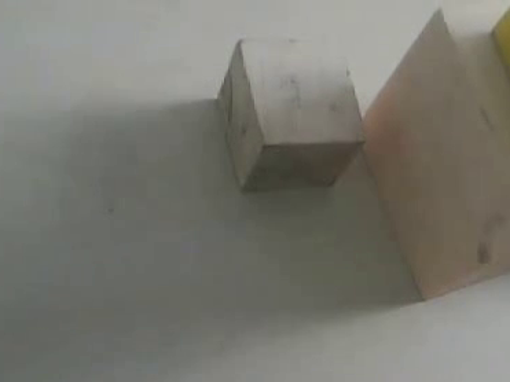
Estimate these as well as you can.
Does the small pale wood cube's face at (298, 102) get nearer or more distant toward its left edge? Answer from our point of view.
Nearer.

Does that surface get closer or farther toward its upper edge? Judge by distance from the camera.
Farther.

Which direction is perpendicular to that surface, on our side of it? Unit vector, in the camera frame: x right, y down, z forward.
x=0.22, y=-0.41, z=-0.89

